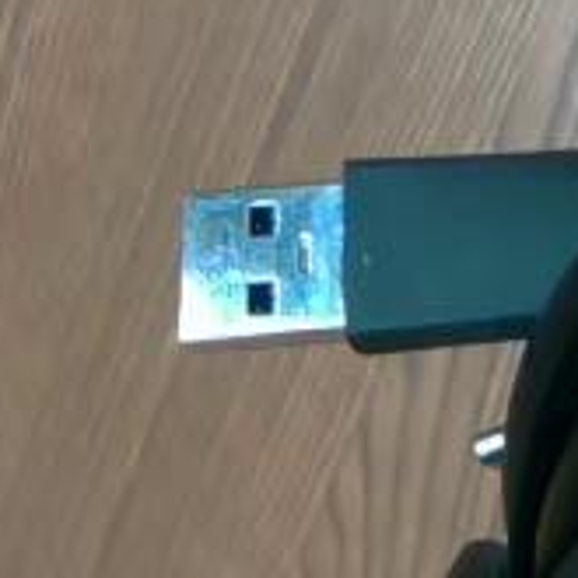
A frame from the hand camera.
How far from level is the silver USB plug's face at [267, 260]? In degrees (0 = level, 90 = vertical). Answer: 20 degrees
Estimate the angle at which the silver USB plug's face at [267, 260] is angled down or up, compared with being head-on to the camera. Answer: 3 degrees up
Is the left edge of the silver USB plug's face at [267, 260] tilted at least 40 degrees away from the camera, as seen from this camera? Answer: No
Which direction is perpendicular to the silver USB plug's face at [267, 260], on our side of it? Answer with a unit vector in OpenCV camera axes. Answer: x=-0.29, y=-0.03, z=-0.96
